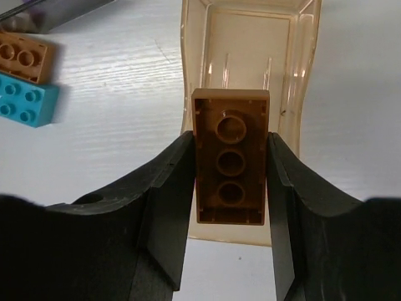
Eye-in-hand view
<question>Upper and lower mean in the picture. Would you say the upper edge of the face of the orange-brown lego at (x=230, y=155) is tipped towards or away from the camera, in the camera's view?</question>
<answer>Towards the camera</answer>
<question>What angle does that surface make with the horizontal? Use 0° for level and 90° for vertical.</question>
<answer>7 degrees</answer>
